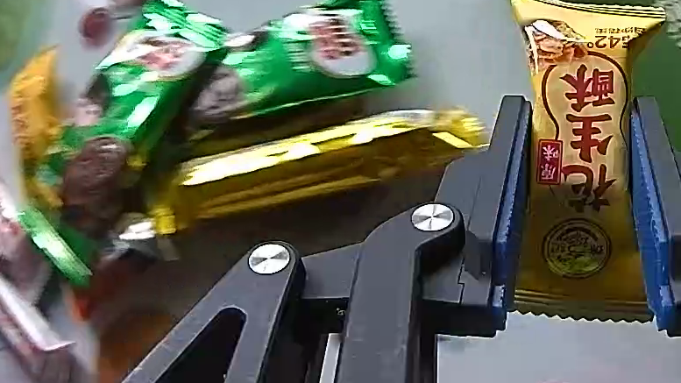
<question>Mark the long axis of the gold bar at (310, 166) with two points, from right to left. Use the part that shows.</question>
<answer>(480, 120) and (142, 202)</answer>
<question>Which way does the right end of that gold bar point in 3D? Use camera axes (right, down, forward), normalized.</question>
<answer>[0.95, -0.27, -0.14]</answer>
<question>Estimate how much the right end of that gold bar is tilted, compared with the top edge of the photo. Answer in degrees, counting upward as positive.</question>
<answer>14</answer>
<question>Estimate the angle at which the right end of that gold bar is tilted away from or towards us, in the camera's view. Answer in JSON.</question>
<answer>{"direction": "towards", "degrees": 11}</answer>
